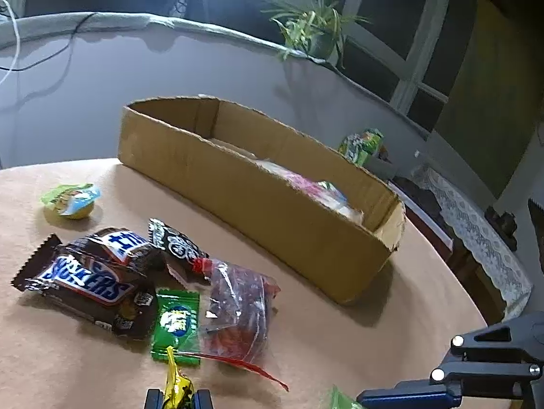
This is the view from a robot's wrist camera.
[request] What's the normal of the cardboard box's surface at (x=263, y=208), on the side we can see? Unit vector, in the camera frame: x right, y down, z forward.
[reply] x=-0.46, y=0.40, z=-0.80
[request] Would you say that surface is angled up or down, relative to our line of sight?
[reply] down
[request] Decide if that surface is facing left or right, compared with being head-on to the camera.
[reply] left
